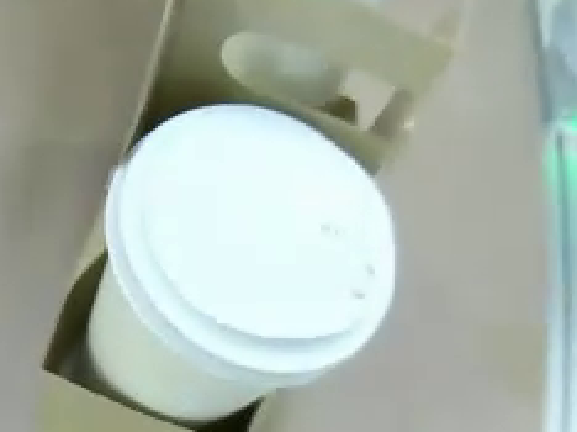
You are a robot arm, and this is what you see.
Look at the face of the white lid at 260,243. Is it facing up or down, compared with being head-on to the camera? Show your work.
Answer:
Normal (right, down, forward): x=0.31, y=-0.50, z=-0.81
Result: up
